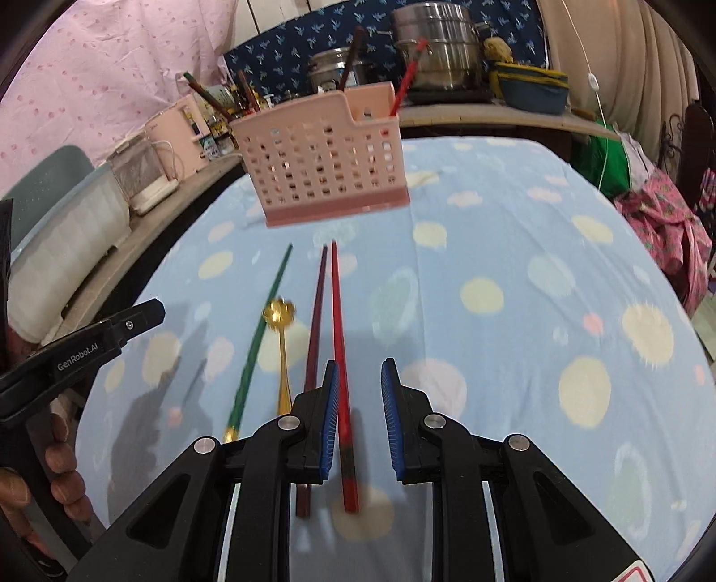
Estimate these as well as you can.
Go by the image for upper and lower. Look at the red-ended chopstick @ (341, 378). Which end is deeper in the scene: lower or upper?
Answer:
the upper end
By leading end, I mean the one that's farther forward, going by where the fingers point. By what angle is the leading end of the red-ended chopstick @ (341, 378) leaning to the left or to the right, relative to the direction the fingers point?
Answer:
to the left by 6°
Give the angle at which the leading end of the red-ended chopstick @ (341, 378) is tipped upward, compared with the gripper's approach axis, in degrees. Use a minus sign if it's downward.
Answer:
31
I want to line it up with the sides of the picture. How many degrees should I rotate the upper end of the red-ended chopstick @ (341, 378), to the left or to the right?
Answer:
turn it to the right by 4°
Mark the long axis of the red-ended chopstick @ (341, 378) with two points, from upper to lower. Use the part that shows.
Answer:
(334, 240) and (352, 513)
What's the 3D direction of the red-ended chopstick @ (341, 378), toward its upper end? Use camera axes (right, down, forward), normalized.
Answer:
x=-0.09, y=-0.69, z=0.72
